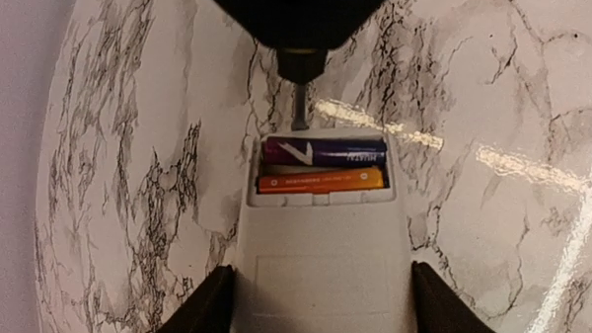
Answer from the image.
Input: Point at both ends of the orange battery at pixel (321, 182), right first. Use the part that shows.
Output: (383, 177) and (258, 185)
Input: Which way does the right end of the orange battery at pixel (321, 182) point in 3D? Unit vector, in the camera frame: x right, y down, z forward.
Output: x=0.99, y=-0.06, z=-0.15
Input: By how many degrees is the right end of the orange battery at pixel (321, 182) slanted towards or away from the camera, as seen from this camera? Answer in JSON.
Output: {"direction": "towards", "degrees": 5}
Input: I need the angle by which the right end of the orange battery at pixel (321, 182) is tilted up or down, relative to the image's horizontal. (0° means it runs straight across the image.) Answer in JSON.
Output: {"direction": "up", "degrees": 3}
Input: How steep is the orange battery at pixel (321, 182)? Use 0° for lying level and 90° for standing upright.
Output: 19 degrees.
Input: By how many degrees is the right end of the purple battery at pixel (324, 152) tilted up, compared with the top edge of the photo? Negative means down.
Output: -2
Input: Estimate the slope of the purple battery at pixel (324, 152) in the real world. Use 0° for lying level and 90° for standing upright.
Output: 22 degrees.
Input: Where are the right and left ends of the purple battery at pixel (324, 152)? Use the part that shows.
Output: (386, 154) and (262, 150)
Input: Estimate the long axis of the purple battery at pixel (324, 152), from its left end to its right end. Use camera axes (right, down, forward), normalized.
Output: x=1.00, y=0.04, z=-0.09
